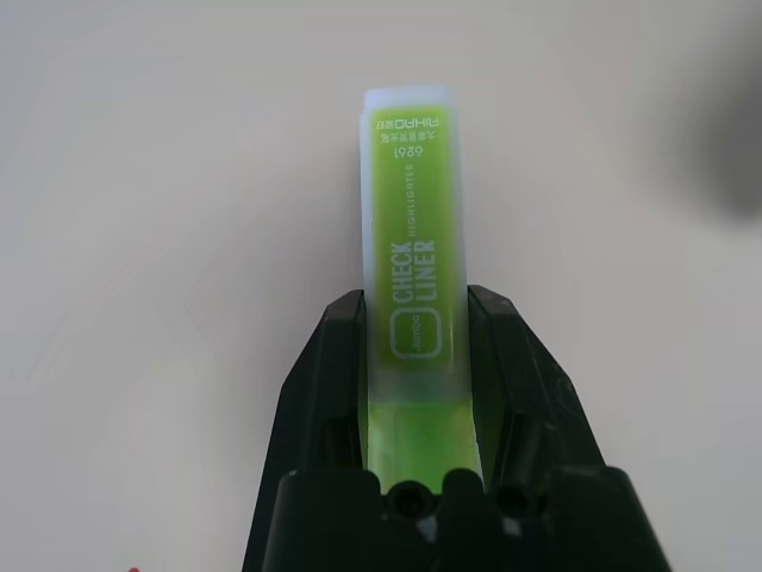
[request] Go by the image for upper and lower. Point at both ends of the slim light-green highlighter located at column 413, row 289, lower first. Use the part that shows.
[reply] column 421, row 491 and column 404, row 87
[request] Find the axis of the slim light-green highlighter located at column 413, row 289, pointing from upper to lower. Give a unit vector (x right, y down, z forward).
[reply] (0.04, 0.99, -0.11)
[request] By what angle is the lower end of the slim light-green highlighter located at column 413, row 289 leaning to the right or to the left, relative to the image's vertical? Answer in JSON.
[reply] {"direction": "right", "degrees": 2}
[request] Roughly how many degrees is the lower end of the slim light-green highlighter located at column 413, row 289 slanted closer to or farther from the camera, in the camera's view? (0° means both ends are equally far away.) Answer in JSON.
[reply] {"direction": "closer", "degrees": 7}
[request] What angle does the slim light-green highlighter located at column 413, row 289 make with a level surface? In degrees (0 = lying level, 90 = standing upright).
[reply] 7 degrees
